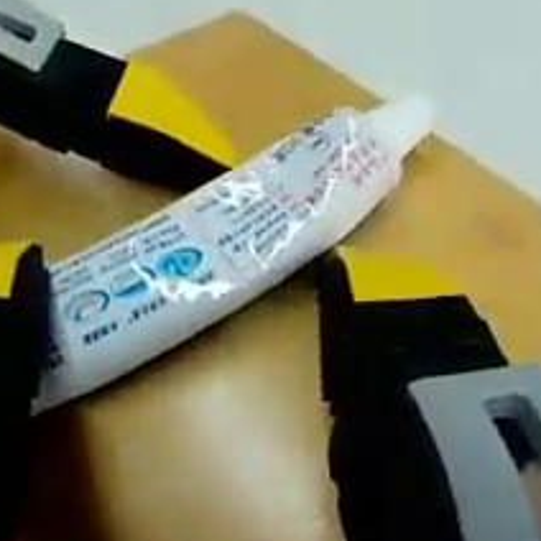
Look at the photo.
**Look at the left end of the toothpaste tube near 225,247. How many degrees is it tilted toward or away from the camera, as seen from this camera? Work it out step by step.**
Ends: left 10,368; right 423,97
Axis, right to left (right, down, forward): [-0.78, 0.57, -0.25]
Result: Toward the camera by 15 degrees.

